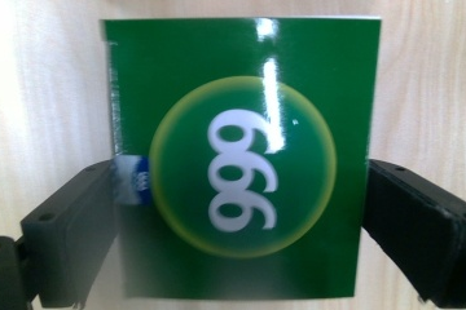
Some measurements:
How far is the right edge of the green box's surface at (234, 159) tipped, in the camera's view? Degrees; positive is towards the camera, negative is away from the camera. -3
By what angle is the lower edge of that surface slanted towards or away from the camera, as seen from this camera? away by 13°
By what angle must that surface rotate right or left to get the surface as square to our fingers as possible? turn it right by 2°
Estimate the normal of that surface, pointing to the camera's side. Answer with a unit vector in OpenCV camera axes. (0.04, 0.20, -0.98)
